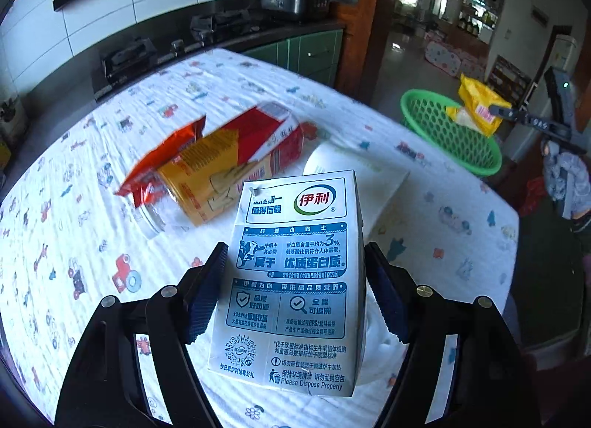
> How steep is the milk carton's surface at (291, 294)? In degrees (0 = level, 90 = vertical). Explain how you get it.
Normal (right, down, forward): x=-0.25, y=-0.55, z=-0.79
Up: x=0.05, y=-0.51, z=-0.86
Result: 18°
